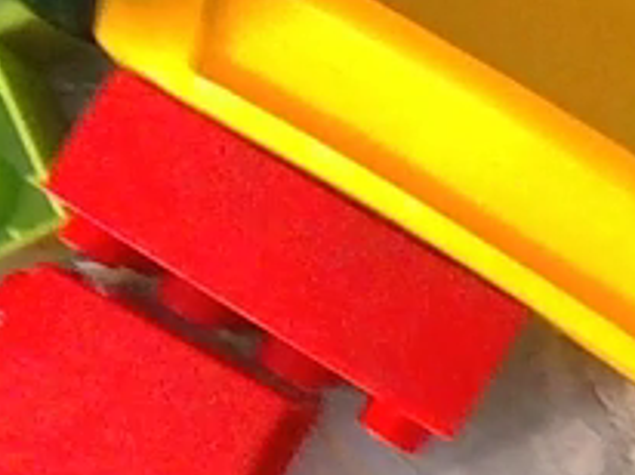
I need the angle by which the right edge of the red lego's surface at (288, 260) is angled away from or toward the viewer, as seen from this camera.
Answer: 13° toward
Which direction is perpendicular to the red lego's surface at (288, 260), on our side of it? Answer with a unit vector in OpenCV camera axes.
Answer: [-0.20, -0.08, -0.98]
